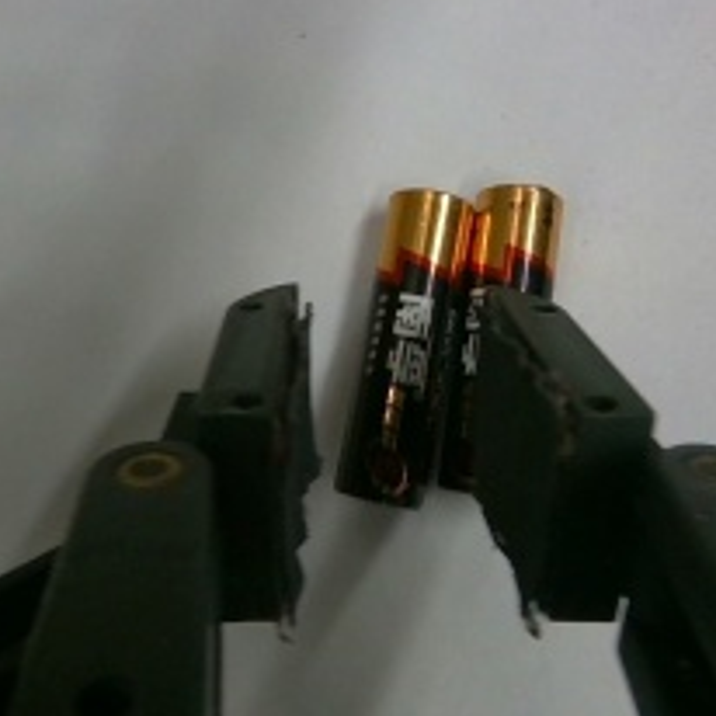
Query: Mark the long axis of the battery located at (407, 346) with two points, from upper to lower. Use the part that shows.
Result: (435, 190) and (379, 502)
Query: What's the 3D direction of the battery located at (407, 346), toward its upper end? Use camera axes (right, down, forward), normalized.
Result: x=0.18, y=-0.98, z=0.08
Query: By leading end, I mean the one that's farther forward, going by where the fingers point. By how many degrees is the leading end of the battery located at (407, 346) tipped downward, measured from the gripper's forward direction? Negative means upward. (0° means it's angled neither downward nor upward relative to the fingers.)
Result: -66
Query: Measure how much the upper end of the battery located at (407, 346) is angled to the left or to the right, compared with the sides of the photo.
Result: 10 degrees to the right
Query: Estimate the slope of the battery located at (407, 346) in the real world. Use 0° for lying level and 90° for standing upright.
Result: 1 degree
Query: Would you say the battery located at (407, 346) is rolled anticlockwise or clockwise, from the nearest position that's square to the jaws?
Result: clockwise
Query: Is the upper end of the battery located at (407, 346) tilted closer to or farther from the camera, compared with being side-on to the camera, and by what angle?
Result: 6 degrees farther from the camera
